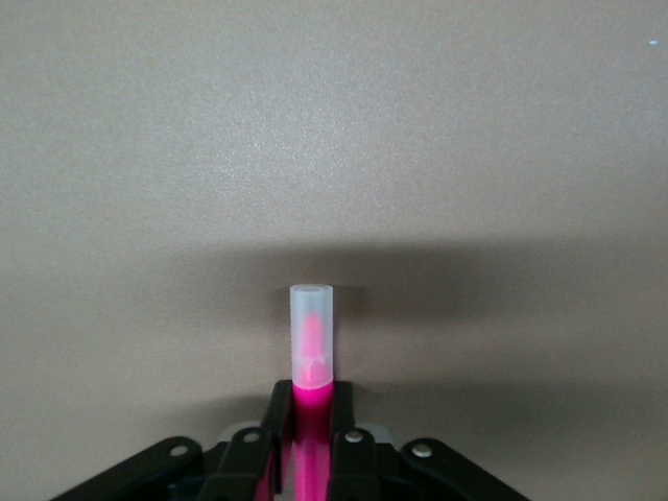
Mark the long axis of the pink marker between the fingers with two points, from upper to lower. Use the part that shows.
x=311, y=285 and x=311, y=500
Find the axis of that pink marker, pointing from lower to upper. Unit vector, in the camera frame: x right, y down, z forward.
(0.01, -1.00, -0.07)
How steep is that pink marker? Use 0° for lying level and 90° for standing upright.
3°
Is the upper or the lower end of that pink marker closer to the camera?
upper
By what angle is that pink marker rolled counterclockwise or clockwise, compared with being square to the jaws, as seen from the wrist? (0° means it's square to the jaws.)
1° clockwise
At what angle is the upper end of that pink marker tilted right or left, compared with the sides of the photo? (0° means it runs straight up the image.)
0°
